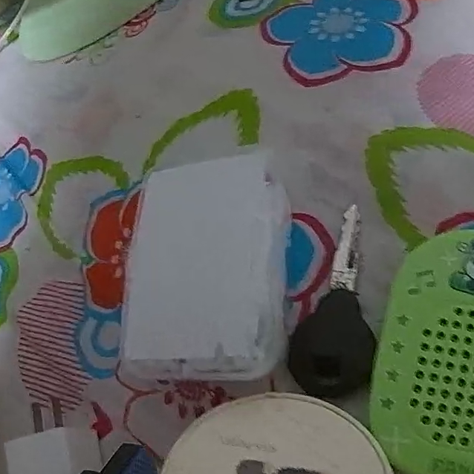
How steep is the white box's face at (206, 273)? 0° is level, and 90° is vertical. 0°.
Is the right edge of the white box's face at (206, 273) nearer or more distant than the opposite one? Nearer.
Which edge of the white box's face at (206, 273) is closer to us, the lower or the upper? The lower edge.
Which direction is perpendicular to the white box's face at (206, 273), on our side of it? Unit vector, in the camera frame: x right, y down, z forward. x=-0.34, y=-0.41, z=-0.85
